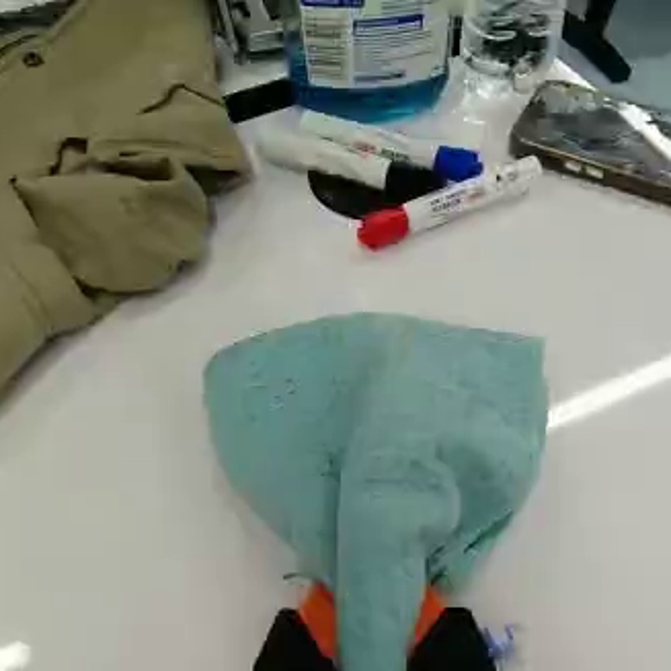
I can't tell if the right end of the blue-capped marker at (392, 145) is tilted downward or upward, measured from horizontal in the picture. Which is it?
down

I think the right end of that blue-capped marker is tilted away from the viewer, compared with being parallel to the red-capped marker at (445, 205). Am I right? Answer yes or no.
no

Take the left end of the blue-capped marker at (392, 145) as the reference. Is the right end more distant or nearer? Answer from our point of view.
nearer

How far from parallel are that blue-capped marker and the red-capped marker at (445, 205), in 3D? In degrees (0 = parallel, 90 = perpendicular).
49 degrees

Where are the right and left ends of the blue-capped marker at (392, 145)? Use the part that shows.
(481, 169) and (300, 121)

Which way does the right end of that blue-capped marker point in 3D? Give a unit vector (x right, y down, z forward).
[0.91, 0.28, -0.30]

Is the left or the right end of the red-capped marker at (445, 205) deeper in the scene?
right

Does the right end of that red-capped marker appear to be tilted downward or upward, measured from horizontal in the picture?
up

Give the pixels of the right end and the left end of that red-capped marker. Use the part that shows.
(541, 169) and (358, 238)

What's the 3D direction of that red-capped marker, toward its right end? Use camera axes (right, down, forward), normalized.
[0.91, -0.36, 0.21]

